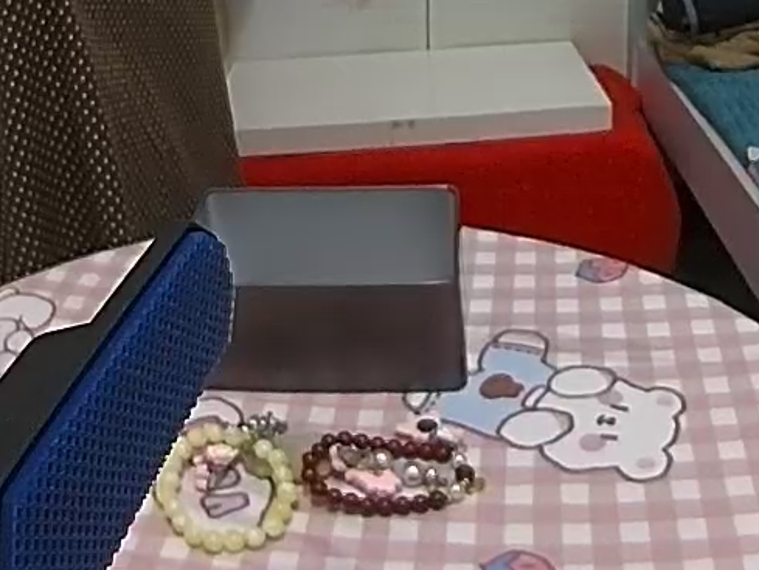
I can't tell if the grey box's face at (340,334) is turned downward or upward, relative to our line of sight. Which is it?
Downward.

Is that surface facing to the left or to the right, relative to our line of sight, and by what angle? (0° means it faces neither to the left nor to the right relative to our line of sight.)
6 deg to the left.

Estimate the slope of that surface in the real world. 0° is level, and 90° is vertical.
89 deg.

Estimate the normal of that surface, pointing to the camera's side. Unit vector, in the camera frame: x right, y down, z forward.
[-0.05, 0.56, -0.82]

